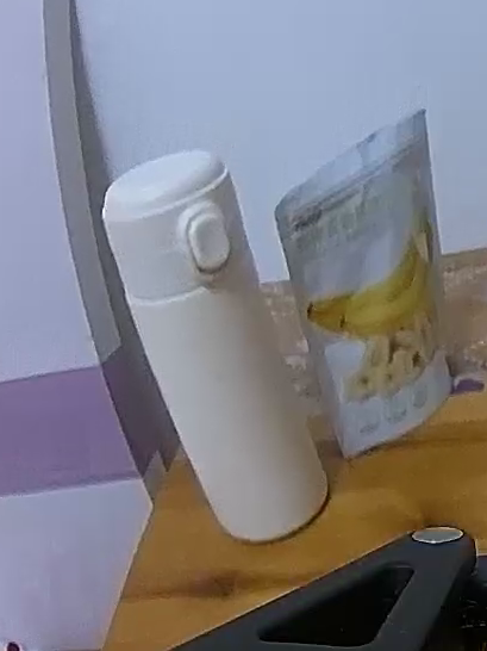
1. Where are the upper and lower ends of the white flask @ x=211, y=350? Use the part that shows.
x=157, y=158 and x=283, y=535
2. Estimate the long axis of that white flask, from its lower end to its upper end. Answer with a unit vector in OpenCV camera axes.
[-0.28, -0.86, -0.43]
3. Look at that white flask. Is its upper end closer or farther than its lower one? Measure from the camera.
closer
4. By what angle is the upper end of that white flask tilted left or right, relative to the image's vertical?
left by 18 deg
